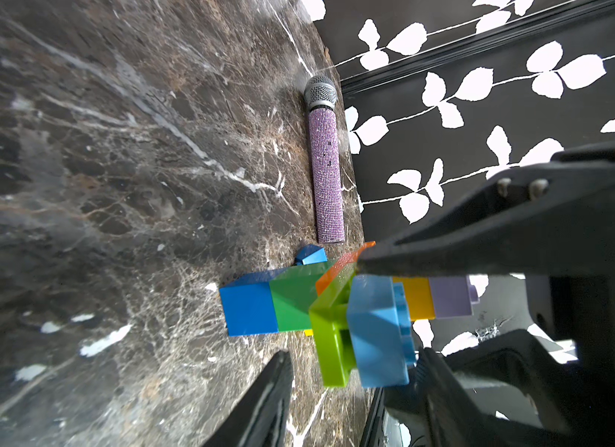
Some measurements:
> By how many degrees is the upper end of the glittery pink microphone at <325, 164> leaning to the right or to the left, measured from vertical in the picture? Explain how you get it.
Ends: upper <318, 75>; lower <330, 244>
Result: 4° left
